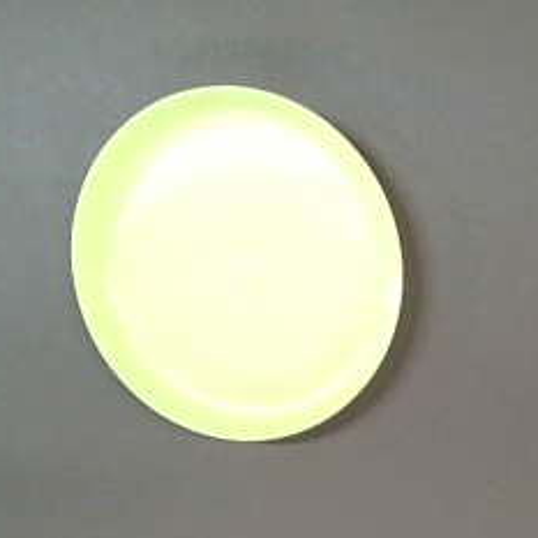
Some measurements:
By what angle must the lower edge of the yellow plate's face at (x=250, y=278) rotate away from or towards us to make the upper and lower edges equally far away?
0°
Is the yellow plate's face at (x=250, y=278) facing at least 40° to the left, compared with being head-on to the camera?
nope
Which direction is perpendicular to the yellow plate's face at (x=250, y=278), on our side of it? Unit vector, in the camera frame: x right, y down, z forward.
[-0.31, 0.00, -0.95]
